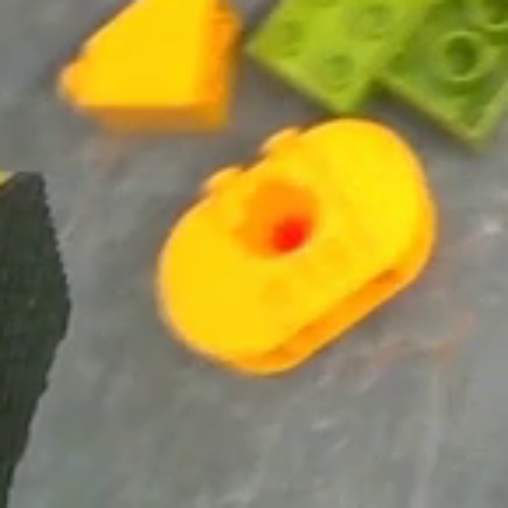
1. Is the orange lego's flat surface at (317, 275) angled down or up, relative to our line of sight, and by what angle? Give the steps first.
Normal (right, down, forward): x=-0.21, y=-0.18, z=-0.96
Result: up by 9 degrees
